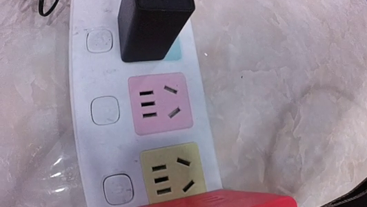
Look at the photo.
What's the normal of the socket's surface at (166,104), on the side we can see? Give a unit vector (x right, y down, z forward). [0.30, -0.27, -0.91]
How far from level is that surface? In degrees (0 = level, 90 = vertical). 1°.
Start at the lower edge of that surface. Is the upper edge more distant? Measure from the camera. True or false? True.
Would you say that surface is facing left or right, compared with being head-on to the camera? Right.
